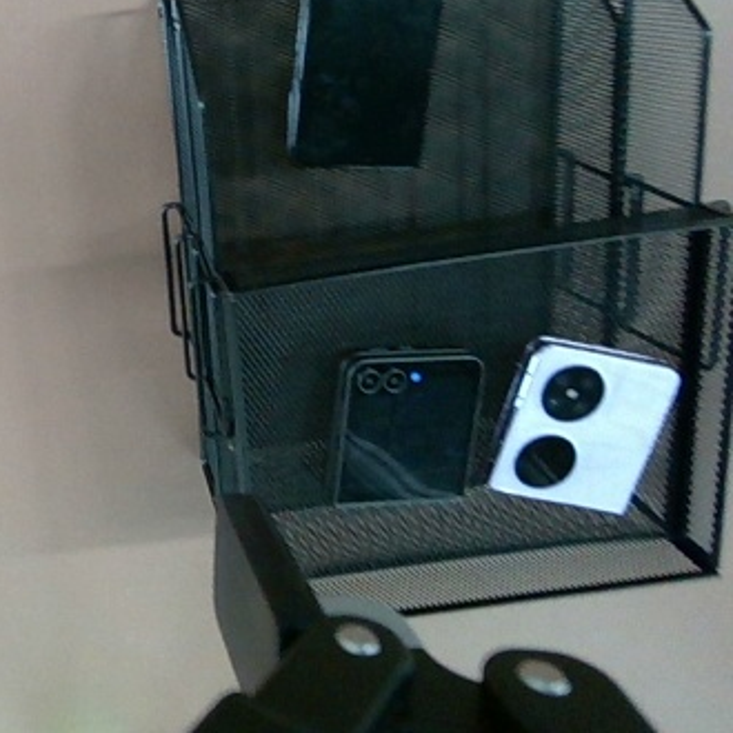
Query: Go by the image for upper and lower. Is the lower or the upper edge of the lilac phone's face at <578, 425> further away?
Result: Lower.
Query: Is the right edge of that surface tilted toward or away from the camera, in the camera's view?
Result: Away.
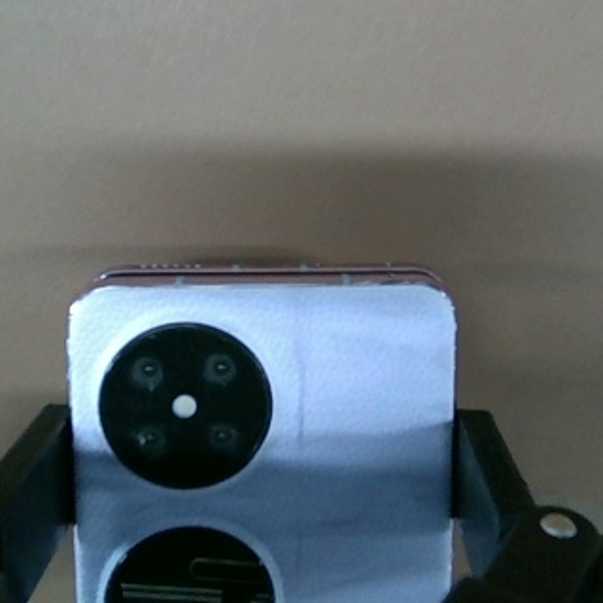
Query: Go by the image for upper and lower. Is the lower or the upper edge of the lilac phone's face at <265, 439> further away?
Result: Lower.
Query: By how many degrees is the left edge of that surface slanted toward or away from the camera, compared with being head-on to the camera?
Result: 0 degrees.
